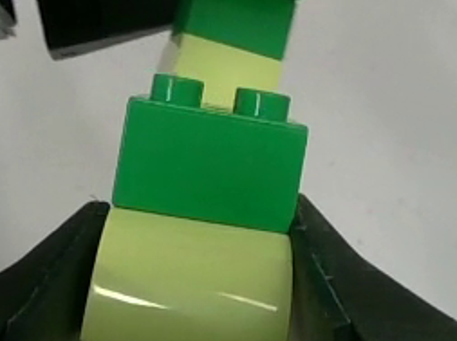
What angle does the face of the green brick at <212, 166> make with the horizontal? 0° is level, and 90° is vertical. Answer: 30 degrees
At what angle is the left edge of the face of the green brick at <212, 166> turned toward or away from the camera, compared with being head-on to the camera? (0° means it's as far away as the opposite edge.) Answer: 1 degree away
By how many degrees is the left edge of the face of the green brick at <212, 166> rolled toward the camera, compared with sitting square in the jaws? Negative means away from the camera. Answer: 1
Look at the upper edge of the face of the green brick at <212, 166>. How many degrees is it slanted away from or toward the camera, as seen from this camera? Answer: 6 degrees away
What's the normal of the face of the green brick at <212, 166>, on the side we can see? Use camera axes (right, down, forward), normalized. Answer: x=0.01, y=-0.10, z=-1.00
